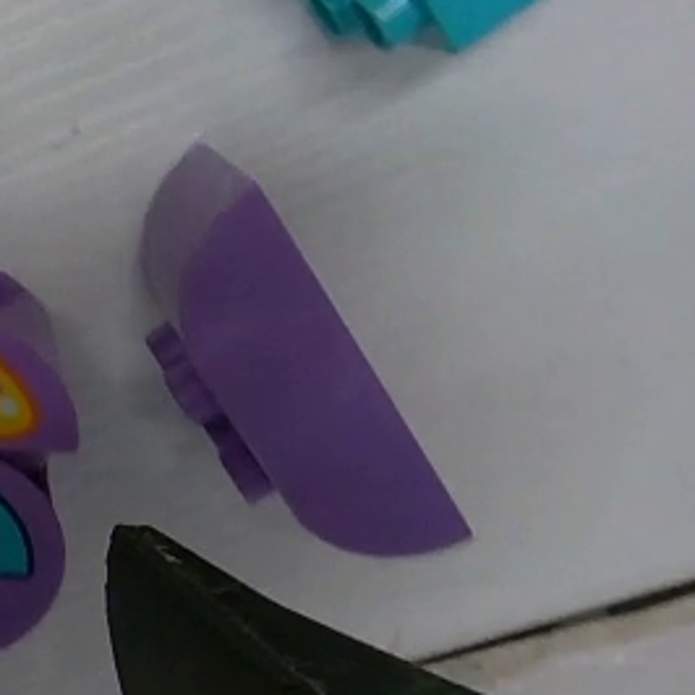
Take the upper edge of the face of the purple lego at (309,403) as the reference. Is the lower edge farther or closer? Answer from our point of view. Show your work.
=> Normal (right, down, forward): [0.33, 0.35, -0.88]
Result: Farther.
